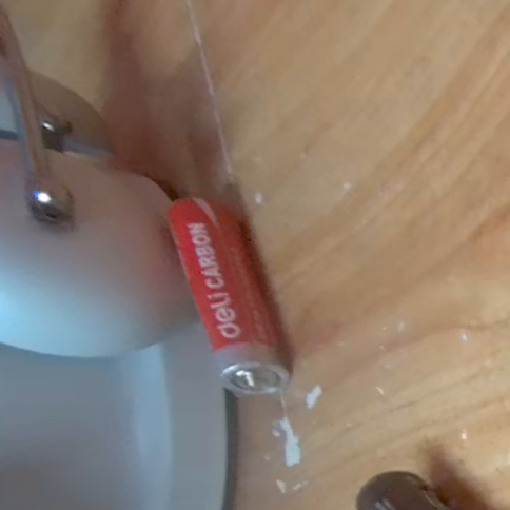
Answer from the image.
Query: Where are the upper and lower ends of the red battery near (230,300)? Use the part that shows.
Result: (196,199) and (262,393)
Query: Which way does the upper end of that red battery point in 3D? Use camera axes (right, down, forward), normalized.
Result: x=-0.14, y=-0.79, z=0.59
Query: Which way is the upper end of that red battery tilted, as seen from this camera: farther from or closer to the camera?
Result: Farther
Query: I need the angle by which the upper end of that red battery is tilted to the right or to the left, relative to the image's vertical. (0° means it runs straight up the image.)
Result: 19 degrees left
